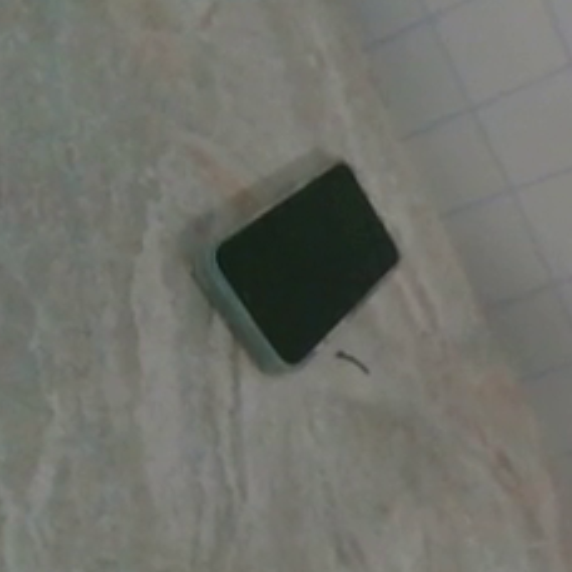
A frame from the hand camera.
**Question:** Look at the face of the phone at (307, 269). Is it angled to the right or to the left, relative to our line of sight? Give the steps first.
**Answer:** Normal (right, down, forward): [0.72, -0.33, -0.61]
Result: to the right

